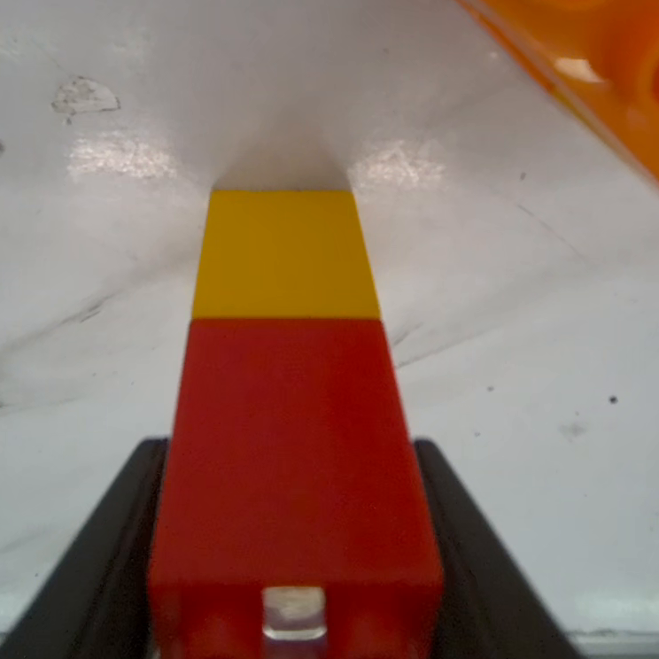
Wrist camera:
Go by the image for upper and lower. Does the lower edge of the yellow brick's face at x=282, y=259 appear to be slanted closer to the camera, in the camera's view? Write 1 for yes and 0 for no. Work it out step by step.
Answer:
Normal (right, down, forward): [0.05, -0.76, -0.65]
Result: 1
